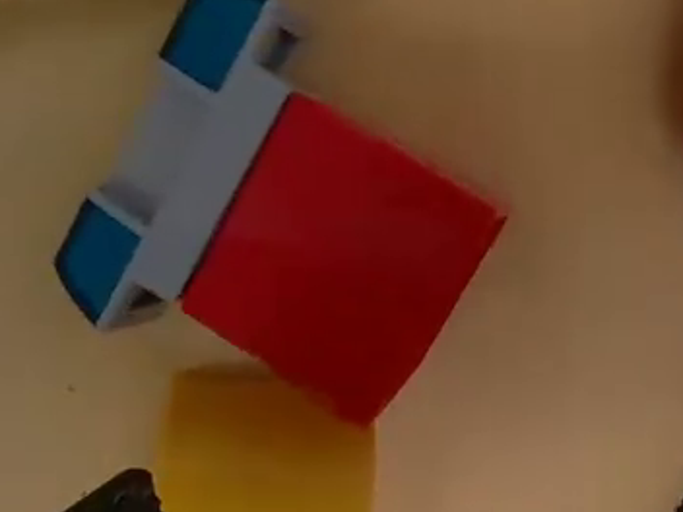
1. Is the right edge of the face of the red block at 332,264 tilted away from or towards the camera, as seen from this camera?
Towards
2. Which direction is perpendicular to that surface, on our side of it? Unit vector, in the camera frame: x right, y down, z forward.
(-0.28, 0.08, -0.96)
